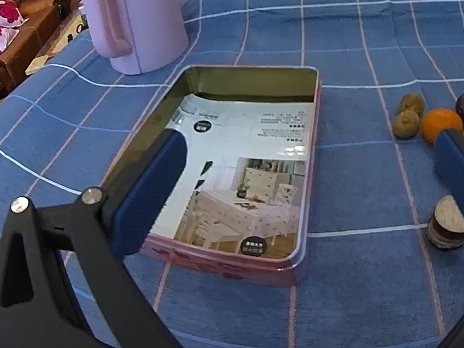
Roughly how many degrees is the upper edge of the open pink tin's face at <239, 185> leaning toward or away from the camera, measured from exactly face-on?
37° away.
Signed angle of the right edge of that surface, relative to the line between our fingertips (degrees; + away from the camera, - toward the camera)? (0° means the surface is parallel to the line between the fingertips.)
-3
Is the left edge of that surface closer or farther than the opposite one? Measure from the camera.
Farther.
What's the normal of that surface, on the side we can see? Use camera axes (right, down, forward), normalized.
x=-0.19, y=-0.62, z=-0.76
